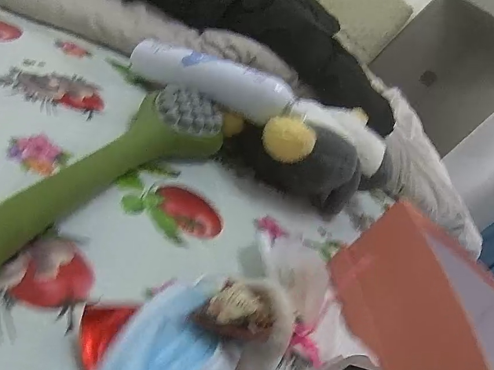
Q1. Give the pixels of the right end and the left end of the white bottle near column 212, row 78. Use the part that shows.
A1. column 289, row 112 and column 132, row 50

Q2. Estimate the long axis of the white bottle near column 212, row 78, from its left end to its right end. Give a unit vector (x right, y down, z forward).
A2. x=0.83, y=0.47, z=-0.31

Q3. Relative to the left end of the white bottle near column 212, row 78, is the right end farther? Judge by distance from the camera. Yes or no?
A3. no

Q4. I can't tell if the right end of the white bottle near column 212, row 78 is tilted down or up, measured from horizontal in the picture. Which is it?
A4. down

